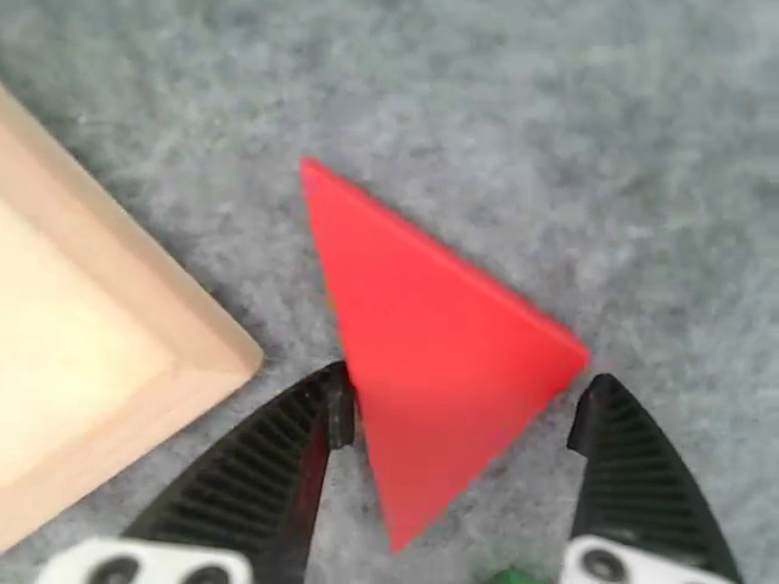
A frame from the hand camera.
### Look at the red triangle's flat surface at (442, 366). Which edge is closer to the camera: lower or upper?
The upper edge

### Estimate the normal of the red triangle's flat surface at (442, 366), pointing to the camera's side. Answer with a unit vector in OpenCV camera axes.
x=-0.05, y=0.41, z=-0.91

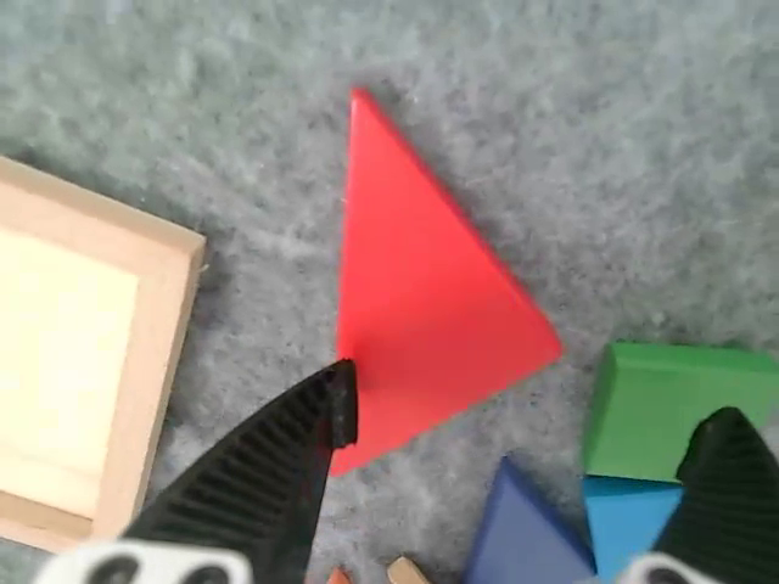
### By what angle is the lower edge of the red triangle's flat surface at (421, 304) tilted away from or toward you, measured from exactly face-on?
31° away from me

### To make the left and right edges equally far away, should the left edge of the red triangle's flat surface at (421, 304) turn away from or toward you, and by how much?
Turn it 5° toward me

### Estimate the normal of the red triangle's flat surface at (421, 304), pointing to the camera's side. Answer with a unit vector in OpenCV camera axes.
x=-0.13, y=0.49, z=-0.86

